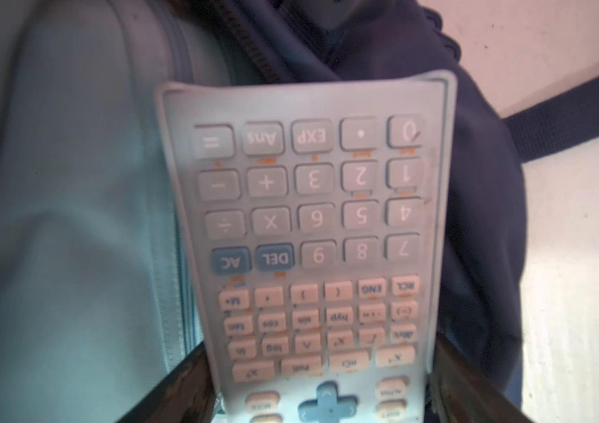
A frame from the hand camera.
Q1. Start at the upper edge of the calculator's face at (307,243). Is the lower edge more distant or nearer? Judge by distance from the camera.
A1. More distant

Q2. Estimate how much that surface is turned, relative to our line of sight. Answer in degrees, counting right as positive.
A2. -1

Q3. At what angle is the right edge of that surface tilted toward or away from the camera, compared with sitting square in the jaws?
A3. 5 deg away from the camera

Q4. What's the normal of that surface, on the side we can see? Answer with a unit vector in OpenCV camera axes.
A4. (-0.04, 0.22, -0.97)

